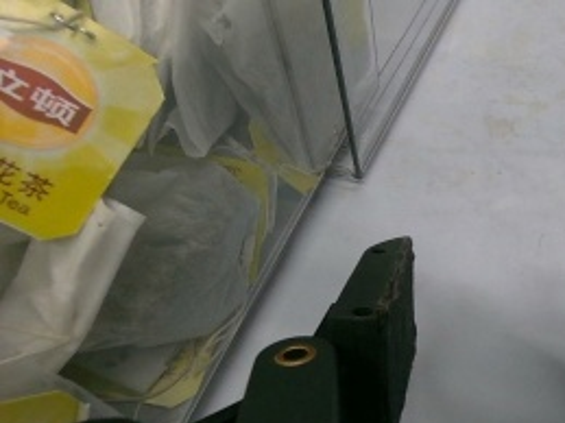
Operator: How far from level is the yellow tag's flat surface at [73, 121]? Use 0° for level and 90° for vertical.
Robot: 42°
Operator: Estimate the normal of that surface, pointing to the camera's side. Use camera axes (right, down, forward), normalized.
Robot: (0.01, -0.02, -1.00)
